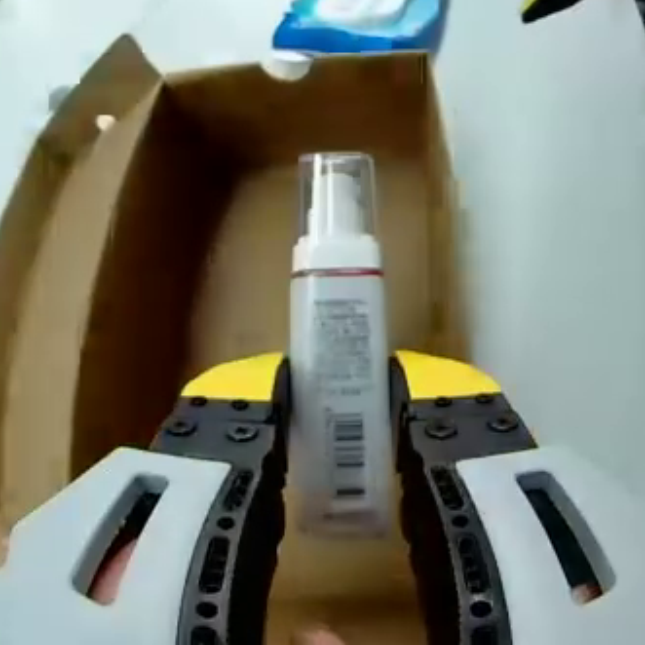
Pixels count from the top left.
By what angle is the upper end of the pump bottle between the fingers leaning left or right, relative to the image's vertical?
0 deg
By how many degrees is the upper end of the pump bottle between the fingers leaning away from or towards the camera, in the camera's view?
8 deg away from the camera
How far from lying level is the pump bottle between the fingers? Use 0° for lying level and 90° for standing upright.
3 deg
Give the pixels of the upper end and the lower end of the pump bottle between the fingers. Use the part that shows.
(339,153) and (340,538)
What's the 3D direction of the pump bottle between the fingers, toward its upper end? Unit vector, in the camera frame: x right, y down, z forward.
(0.01, -0.99, 0.17)
